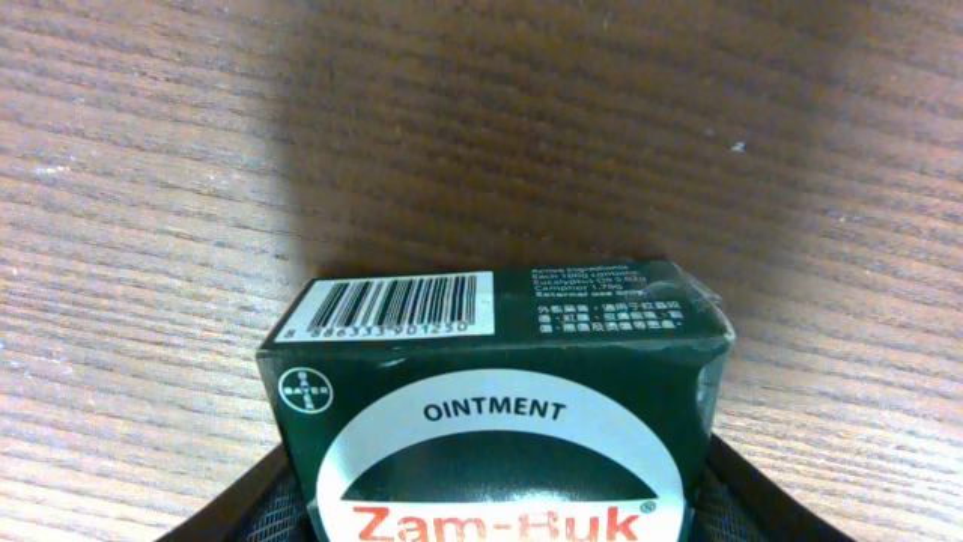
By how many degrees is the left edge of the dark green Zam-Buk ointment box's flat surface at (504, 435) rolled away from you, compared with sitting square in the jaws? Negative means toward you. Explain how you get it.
Normal (right, down, forward): [-0.01, 0.32, -0.95]
Line between the fingertips: [1.00, 0.01, 0.00]
Result: 0

